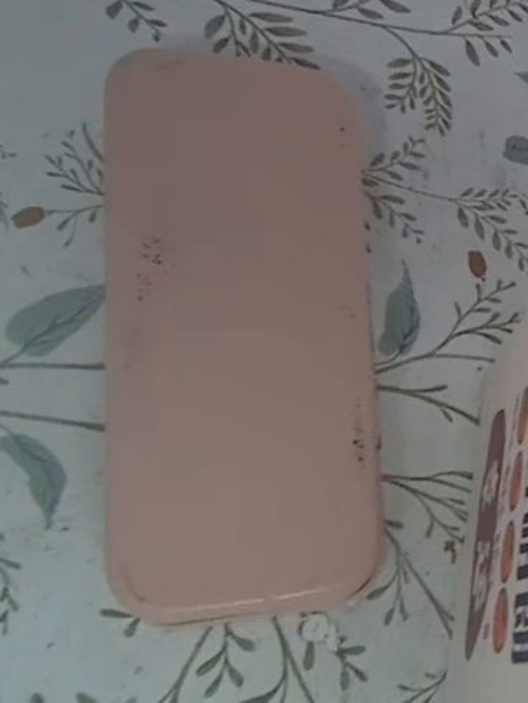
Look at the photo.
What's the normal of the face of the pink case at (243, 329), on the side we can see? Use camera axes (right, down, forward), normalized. x=-0.04, y=-0.26, z=-0.96
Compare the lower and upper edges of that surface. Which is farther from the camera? Upper.
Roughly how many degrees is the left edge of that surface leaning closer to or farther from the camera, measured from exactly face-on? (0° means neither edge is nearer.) 3° farther.
